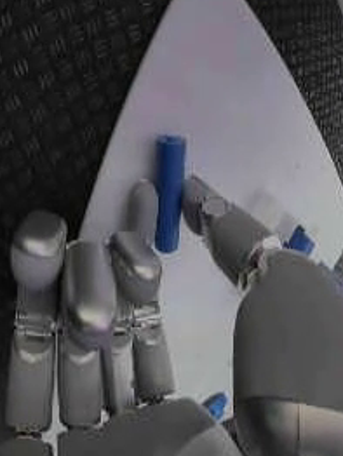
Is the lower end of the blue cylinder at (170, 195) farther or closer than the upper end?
farther
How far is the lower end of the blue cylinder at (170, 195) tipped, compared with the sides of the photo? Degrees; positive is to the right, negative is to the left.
-1
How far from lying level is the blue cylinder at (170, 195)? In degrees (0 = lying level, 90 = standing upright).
6°
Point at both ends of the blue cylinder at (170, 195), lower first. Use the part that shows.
(168, 253) and (171, 136)
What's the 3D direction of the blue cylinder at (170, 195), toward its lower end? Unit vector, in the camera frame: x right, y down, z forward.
(-0.03, 0.80, 0.60)
